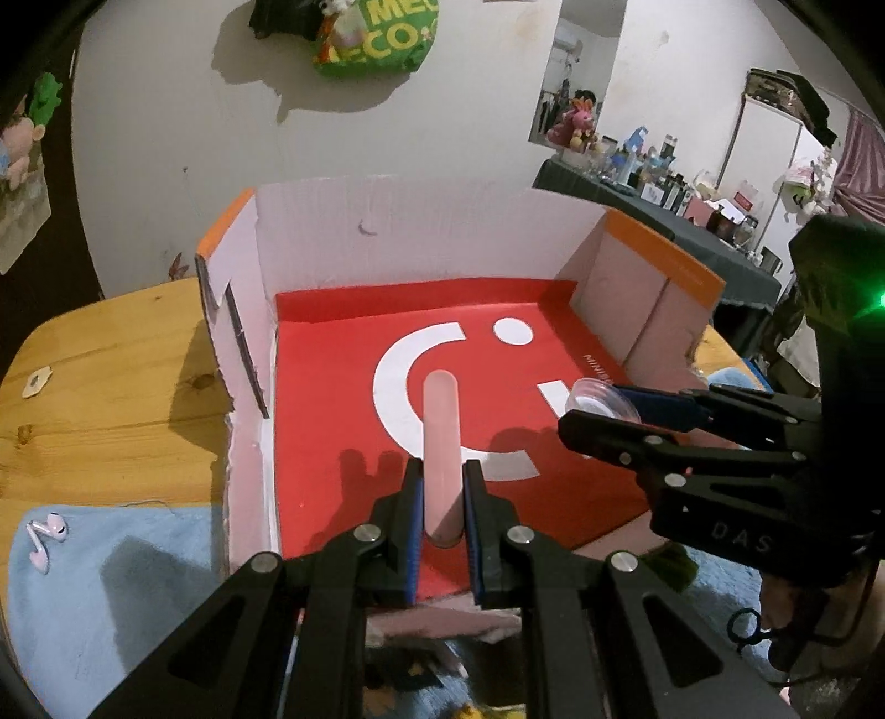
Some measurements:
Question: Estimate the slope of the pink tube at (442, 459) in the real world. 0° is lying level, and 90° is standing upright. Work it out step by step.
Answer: Ends: lower (444, 548); upper (441, 370)
Axis, upper to lower (right, down, forward): (0.02, 0.86, -0.51)
Up: (0.10, -0.72, -0.69)
Result: 15°

